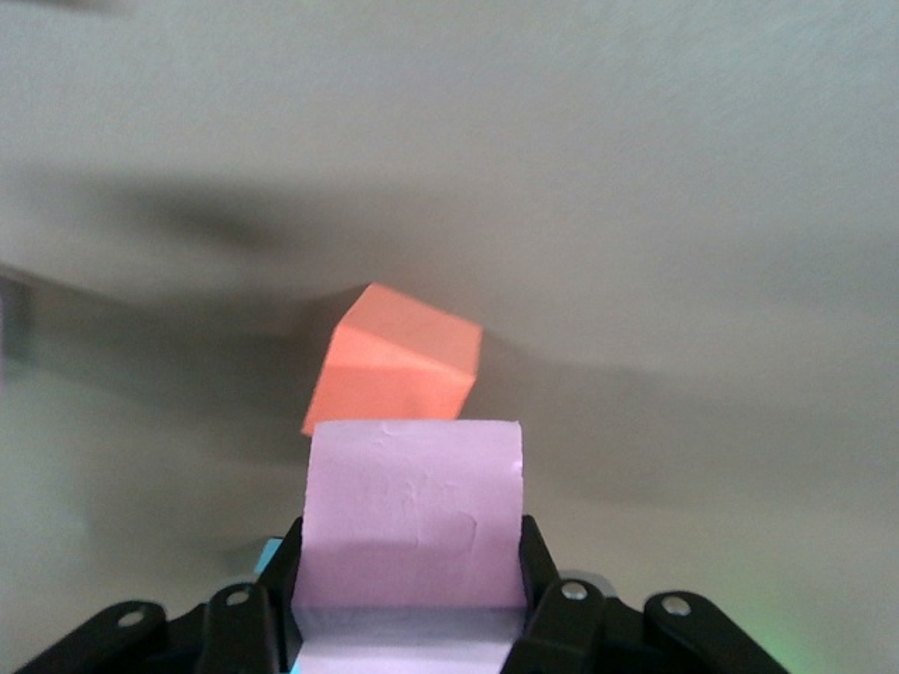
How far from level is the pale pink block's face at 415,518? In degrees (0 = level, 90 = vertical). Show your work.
Normal (right, down, forward): (-0.02, -0.50, -0.86)
Up: (-0.10, 0.39, -0.91)
Result: 54 deg.
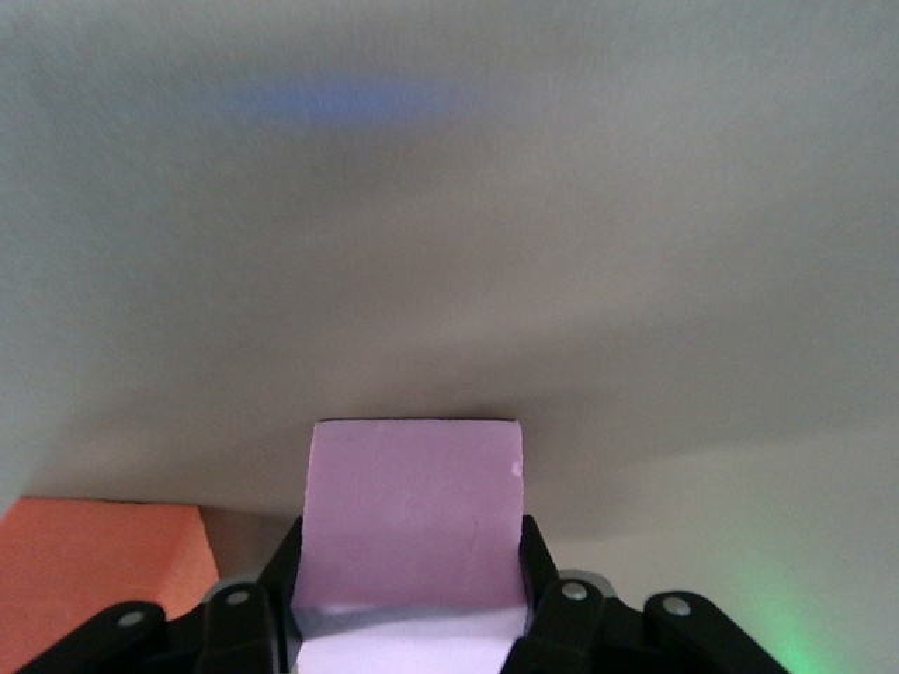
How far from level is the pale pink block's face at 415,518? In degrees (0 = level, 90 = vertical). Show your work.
Normal (right, down, forward): (0.01, -0.61, -0.79)
Up: (0.00, 0.58, -0.81)
Result: 73 deg.
